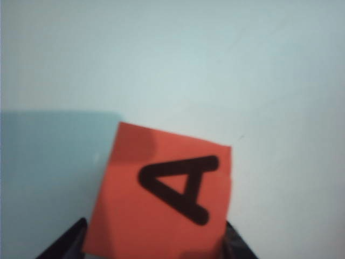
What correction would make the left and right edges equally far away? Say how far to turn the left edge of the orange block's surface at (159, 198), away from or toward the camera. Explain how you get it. Normal (right, down, forward): [0.04, -0.17, -0.98]
Result: 0 degrees
